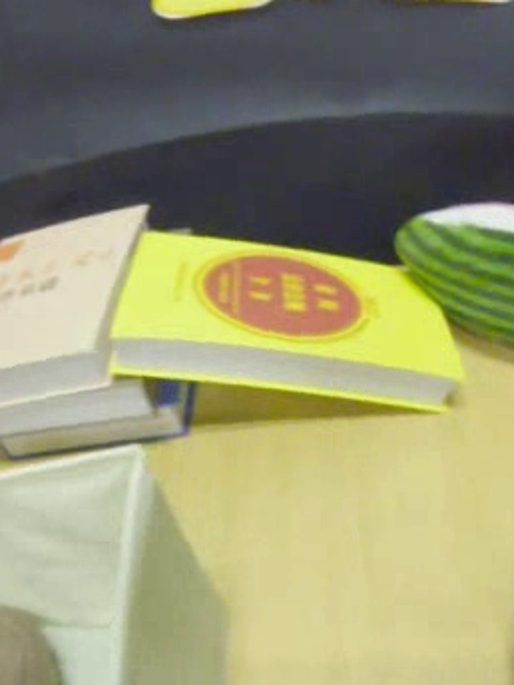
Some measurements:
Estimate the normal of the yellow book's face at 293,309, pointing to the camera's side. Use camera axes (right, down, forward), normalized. x=0.22, y=-0.77, z=-0.60
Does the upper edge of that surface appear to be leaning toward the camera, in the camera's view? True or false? False.
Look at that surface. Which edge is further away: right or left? The right edge.
